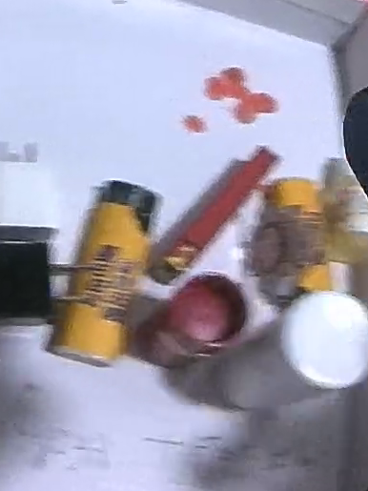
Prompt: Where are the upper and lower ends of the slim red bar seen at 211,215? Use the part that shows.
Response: 266,147 and 154,280

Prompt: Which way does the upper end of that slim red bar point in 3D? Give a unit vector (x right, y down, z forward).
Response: [0.56, -0.67, 0.49]

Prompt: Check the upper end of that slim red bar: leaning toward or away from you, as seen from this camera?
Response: Away.

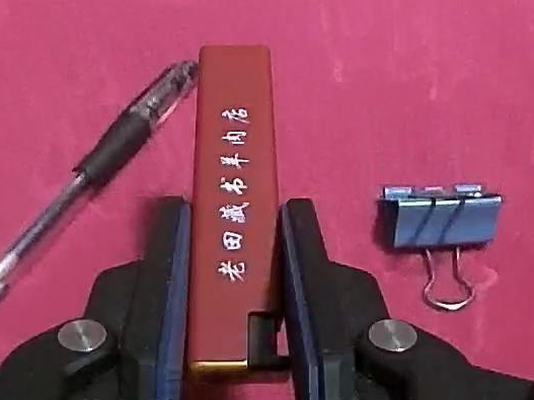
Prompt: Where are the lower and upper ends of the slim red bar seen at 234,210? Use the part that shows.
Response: 227,375 and 240,45

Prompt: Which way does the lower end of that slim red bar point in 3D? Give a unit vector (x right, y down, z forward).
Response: [0.00, 0.83, -0.55]

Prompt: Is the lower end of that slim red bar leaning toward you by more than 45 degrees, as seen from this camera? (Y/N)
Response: N

